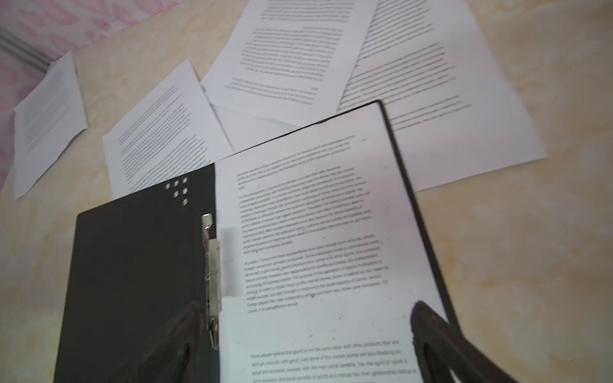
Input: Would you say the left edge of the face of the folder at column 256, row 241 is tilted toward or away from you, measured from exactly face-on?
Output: Away from me.
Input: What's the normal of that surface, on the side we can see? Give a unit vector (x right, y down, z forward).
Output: x=-0.30, y=-0.26, z=-0.92
